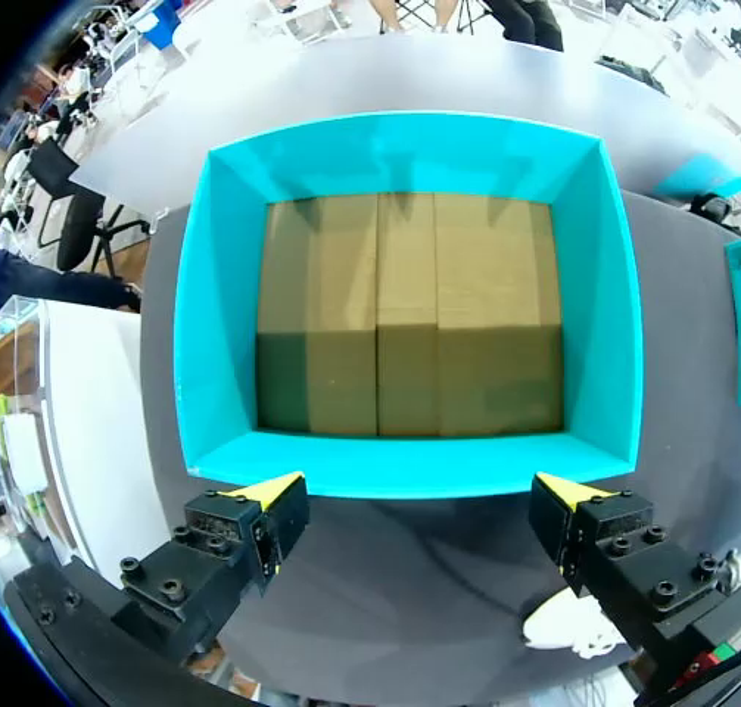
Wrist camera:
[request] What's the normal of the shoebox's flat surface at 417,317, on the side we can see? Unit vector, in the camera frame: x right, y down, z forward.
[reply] [-0.15, -0.02, -0.99]
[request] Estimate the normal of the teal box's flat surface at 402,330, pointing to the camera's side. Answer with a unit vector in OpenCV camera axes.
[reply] [-0.15, -0.02, -0.99]
